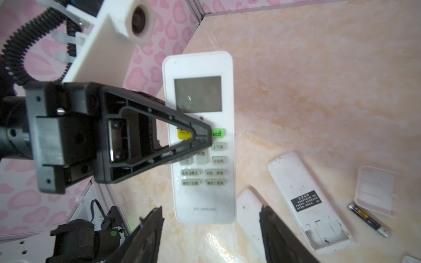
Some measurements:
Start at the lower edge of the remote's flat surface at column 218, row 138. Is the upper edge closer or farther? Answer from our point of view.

closer

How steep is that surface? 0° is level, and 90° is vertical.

39 degrees

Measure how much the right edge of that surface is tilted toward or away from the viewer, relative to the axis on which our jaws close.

8 degrees toward

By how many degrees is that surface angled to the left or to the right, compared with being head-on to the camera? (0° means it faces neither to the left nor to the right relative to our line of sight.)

4 degrees left

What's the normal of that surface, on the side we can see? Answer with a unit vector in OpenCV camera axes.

(-0.11, 0.14, -0.98)

